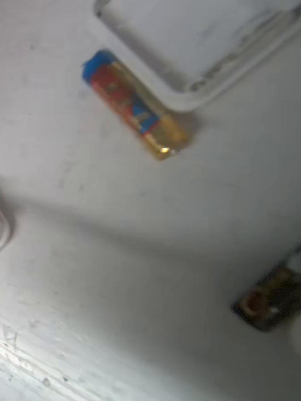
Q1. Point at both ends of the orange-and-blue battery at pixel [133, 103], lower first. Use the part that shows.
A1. [175, 152] and [92, 55]

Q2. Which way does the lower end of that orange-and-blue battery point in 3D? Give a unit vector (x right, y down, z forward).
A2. [0.56, 0.81, -0.14]

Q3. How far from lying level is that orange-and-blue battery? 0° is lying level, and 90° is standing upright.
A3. 1°

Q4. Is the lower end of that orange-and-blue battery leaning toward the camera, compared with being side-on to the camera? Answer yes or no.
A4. yes

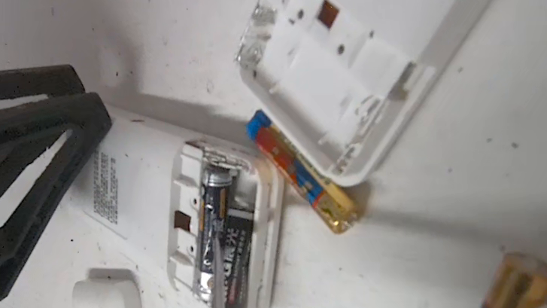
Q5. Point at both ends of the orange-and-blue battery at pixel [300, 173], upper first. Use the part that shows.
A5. [249, 119] and [351, 226]

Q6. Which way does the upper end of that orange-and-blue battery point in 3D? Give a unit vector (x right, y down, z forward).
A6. [-0.61, -0.61, 0.51]

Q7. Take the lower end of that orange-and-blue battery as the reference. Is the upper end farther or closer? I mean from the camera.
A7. farther

